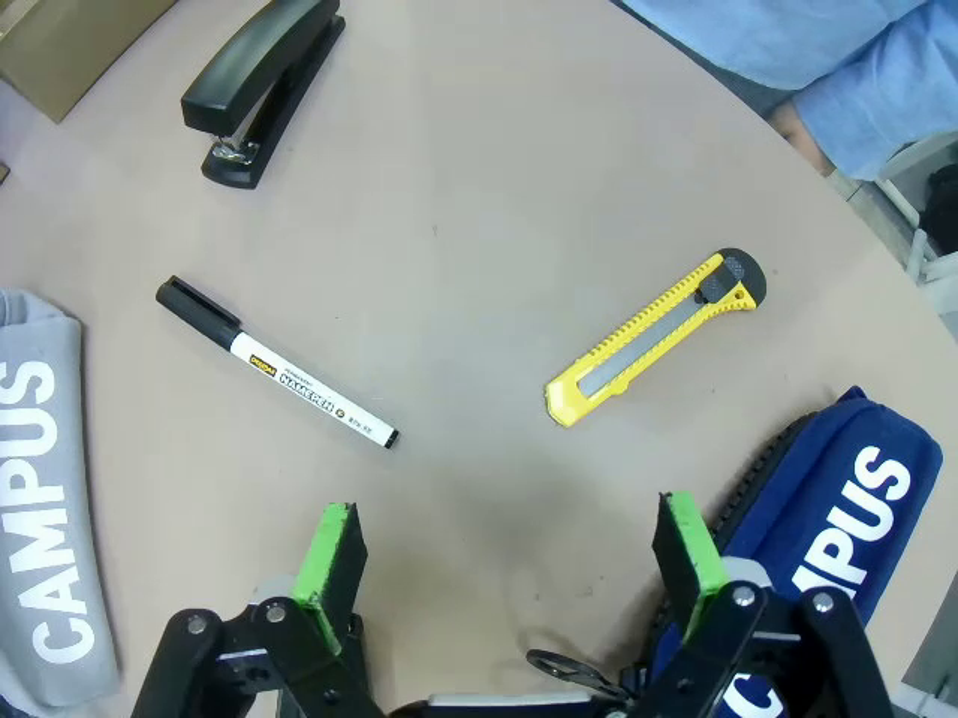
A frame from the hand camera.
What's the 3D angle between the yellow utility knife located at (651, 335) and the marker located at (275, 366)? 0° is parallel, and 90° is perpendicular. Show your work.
Ends: right (751, 256); left (548, 411)
Axis, left to right (right, down, forward): x=0.81, y=-0.56, z=0.14
Other ends: right (393, 443); left (161, 285)
Other axis, left to right: x=0.83, y=0.54, z=0.09
Result: 67 degrees

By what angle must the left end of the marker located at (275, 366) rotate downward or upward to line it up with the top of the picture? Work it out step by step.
Ends: left (161, 285); right (393, 443)
Result: turn it downward by 34 degrees

